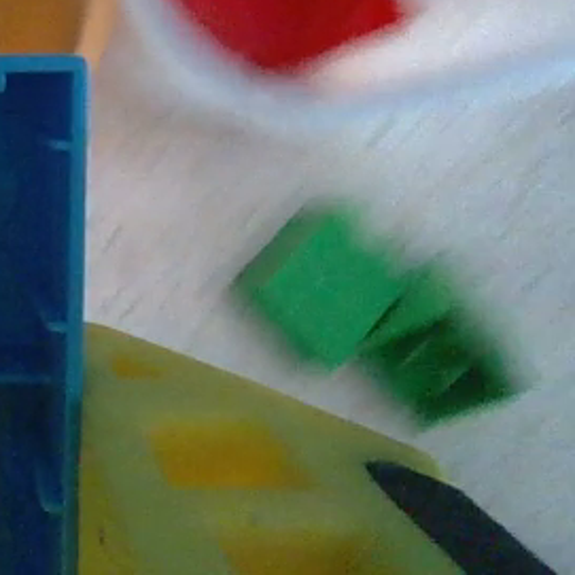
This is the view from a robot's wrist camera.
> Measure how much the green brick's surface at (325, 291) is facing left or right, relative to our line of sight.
Right by 33°
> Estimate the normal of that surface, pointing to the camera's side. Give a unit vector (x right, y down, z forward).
[0.51, 0.05, -0.86]
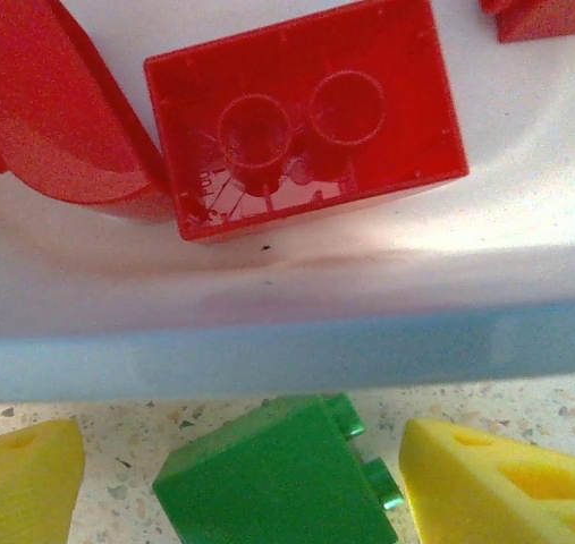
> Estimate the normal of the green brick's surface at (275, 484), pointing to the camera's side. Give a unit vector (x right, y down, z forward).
[0.03, 0.02, -1.00]
